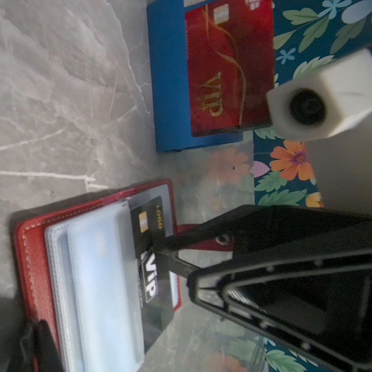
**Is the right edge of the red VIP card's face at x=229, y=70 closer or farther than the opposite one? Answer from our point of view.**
farther

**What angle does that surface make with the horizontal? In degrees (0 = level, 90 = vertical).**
68°

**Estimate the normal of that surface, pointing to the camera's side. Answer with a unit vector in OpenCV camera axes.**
x=0.07, y=0.08, z=-0.99

